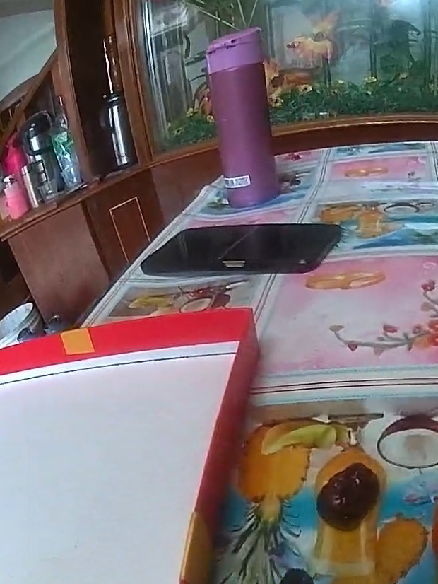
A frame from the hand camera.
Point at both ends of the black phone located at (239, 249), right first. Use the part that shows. (340, 246) and (140, 259)
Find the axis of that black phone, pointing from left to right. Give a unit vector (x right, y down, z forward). [0.88, -0.01, -0.47]
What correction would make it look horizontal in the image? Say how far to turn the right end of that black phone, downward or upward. Turn it downward by 4 degrees.
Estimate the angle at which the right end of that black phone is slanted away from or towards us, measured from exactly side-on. Towards us by 27 degrees.
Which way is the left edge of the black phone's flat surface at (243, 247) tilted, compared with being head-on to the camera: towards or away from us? Away from us.
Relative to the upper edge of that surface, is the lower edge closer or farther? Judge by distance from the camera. Closer.
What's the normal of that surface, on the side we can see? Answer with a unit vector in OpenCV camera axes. [-0.25, -0.84, -0.48]
